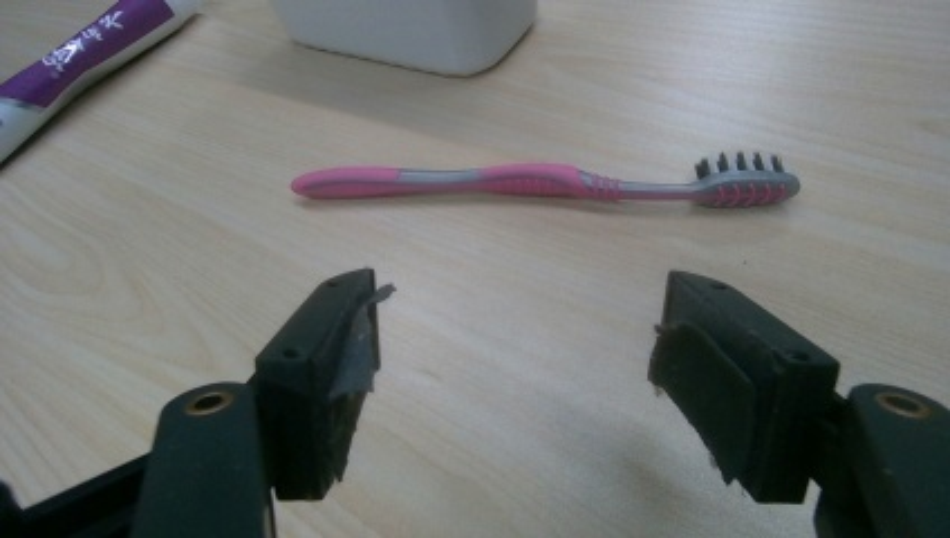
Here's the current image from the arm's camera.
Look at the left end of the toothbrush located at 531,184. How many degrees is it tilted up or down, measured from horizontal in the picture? Up by 1 degree
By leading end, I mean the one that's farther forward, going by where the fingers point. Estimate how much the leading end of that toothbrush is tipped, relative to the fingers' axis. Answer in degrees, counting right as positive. -75
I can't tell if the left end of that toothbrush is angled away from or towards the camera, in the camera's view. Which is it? Away
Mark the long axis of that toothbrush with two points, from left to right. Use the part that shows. 291,181 and 799,187
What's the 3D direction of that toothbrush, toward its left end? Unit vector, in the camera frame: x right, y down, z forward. [-0.97, -0.05, 0.25]
